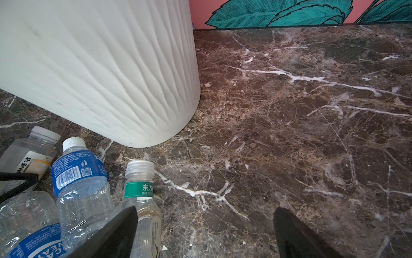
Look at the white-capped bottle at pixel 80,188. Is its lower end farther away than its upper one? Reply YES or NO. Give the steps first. Ends: lower 87,244; upper 74,137
Axis, upper to lower (right, down, forward): [0.50, 0.74, -0.45]
Result: NO
